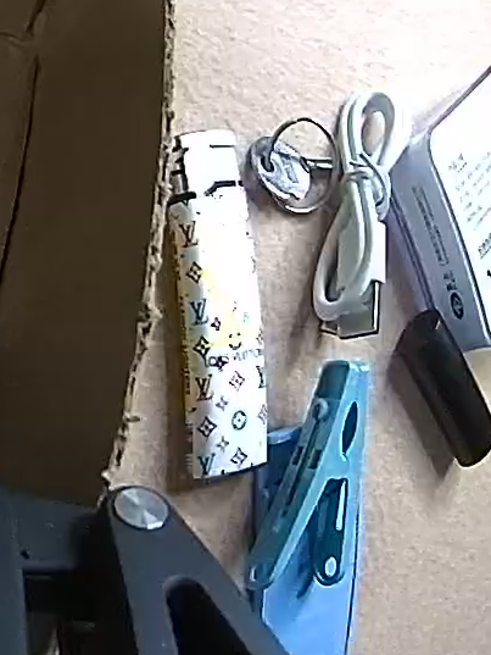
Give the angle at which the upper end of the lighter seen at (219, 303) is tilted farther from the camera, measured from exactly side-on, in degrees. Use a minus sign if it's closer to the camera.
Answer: 4
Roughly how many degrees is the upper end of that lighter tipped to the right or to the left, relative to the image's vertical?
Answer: left by 6 deg
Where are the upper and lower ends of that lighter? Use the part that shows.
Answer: (191, 132) and (229, 475)
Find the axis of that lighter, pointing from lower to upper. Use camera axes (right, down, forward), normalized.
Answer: x=-0.16, y=-0.99, z=0.03
